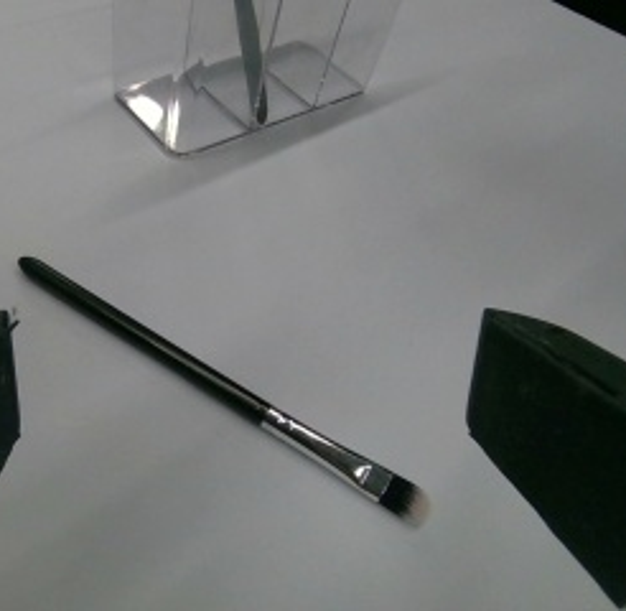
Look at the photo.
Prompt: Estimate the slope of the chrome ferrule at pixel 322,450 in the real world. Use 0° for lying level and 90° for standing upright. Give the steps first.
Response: Ends: left 262,413; right 386,488
Axis, right to left (right, down, forward): [-0.88, -0.48, 0.06]
Up: [0.28, -0.60, -0.75]
Result: 0°

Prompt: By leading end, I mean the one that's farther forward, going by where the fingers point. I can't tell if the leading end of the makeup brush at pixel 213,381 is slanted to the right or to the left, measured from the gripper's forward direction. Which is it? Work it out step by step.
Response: Ends: left 19,260; right 426,514
Axis, right to left (right, down, forward): [-0.87, -0.49, 0.05]
Fingers: [-0.21, -0.32, 0.92]
Result: left

